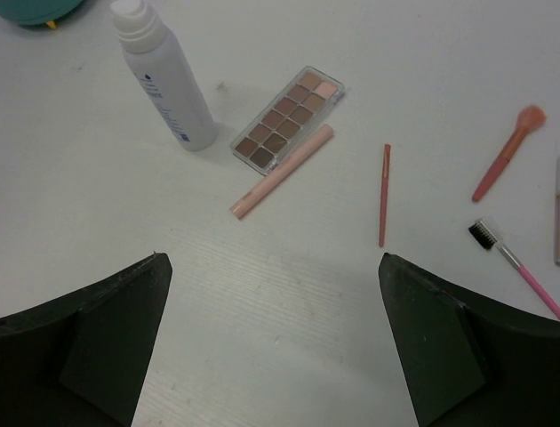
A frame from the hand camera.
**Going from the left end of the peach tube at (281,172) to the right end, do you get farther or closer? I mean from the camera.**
farther

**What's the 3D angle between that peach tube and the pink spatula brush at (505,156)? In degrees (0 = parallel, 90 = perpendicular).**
7°

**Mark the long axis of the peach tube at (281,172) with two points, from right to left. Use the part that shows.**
(331,127) and (234,215)

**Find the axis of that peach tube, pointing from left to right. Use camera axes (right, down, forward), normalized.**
x=0.72, y=-0.67, z=0.18

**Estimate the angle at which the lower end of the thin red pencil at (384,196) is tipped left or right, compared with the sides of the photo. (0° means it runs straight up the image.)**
3° left

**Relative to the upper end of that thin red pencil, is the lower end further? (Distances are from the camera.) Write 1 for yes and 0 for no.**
0

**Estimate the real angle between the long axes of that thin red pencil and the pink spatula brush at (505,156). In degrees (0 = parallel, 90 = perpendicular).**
30°

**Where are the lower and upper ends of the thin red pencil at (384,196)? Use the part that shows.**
(381,246) and (387,144)

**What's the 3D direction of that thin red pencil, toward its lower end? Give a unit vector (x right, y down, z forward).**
x=-0.15, y=0.93, z=-0.33

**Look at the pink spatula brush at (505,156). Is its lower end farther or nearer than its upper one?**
nearer

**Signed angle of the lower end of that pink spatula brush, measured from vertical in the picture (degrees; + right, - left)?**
-35

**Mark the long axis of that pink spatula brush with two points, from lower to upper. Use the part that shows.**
(474,201) and (539,106)

